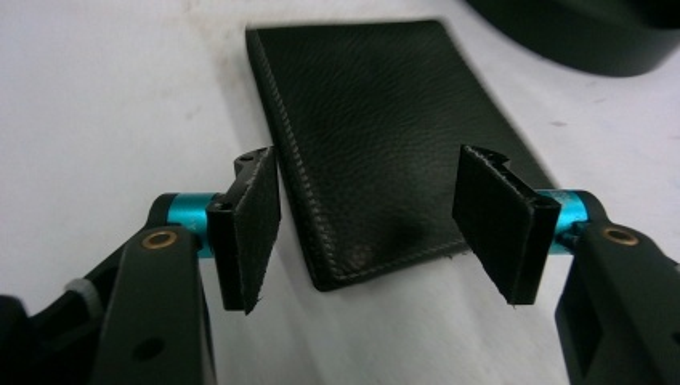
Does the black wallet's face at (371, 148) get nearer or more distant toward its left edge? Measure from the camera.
Nearer.
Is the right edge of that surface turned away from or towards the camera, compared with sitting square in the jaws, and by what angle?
Away from the camera by 10°.
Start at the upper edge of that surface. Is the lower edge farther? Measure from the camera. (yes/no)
No.
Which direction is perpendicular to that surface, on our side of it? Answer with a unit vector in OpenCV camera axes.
x=0.18, y=-0.46, z=-0.87
